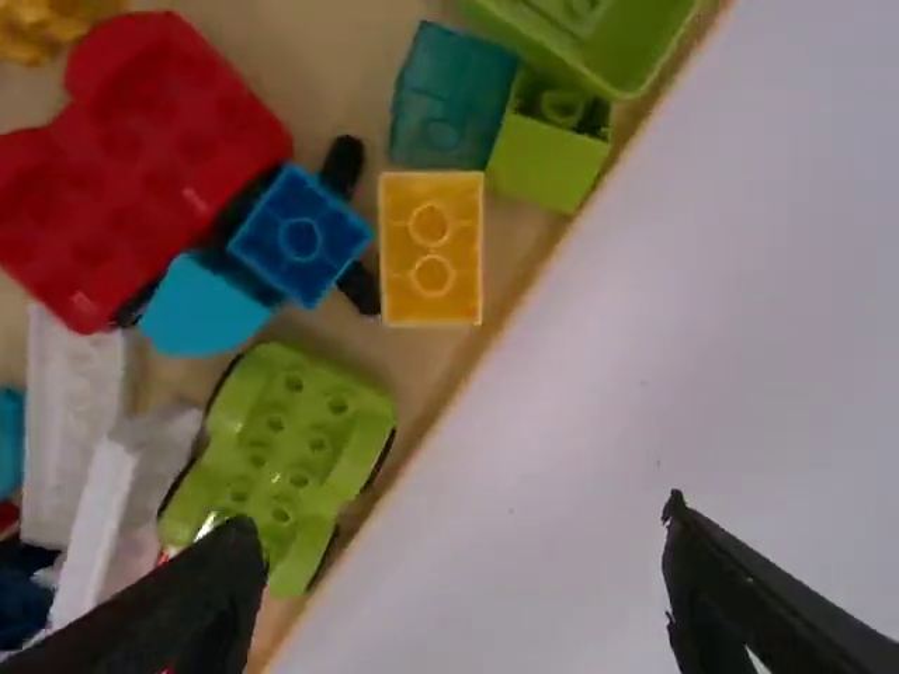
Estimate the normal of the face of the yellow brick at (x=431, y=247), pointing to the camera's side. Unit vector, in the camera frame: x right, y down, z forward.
[-0.02, 0.23, -0.97]
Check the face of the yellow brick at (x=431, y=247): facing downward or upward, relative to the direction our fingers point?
upward
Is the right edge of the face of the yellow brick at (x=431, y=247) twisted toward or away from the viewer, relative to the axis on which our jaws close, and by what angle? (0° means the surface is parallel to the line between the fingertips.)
0 degrees
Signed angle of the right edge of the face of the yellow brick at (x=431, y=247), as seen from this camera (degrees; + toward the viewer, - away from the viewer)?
3
